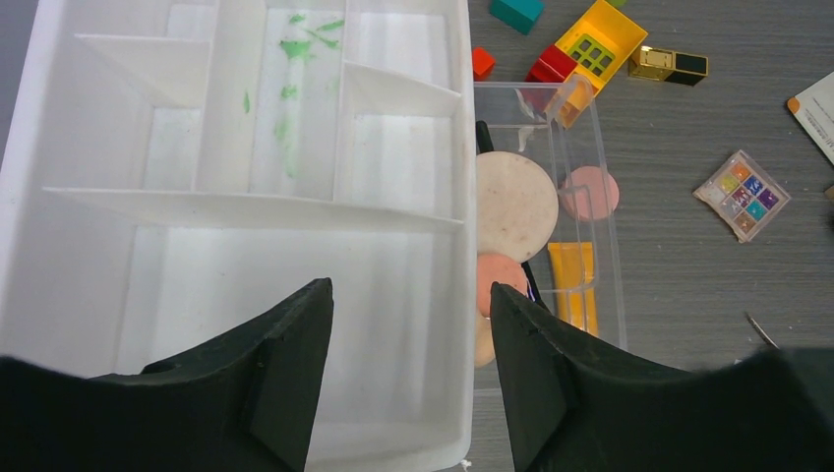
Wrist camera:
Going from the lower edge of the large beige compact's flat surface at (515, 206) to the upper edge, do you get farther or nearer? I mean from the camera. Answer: Farther
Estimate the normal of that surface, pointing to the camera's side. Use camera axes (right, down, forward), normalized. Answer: [-0.11, -0.17, -0.98]
